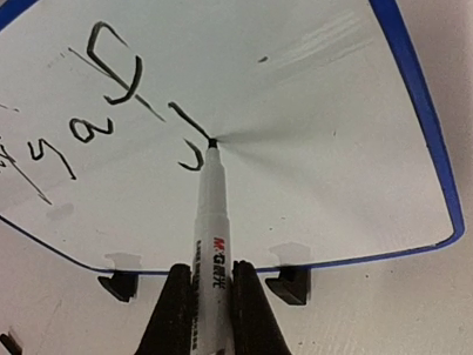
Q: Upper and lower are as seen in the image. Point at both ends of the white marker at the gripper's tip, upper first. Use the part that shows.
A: [213, 140] and [211, 354]
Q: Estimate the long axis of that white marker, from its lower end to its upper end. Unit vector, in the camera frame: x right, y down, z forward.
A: [-0.05, -0.59, 0.80]
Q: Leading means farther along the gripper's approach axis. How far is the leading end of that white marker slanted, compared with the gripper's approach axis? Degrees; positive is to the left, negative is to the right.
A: 0
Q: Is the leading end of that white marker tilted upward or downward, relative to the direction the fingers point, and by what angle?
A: downward by 4 degrees
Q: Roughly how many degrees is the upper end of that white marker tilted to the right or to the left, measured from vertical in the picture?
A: 0 degrees
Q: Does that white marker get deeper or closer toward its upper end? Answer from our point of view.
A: deeper
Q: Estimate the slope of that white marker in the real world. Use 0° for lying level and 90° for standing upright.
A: 28 degrees
